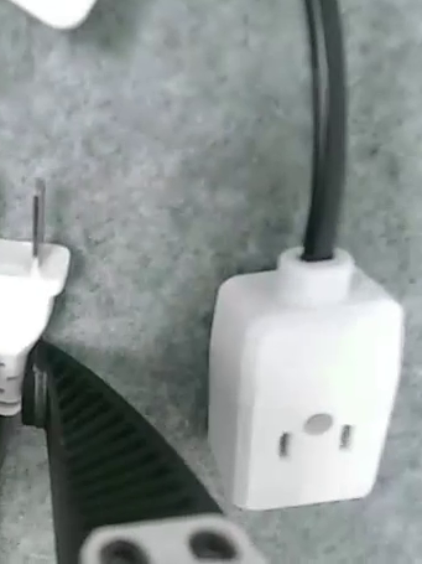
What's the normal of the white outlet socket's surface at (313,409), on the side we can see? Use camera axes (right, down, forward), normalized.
(0.29, 0.43, -0.85)
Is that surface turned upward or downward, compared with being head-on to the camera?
Downward
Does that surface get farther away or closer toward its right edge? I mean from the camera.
Farther away
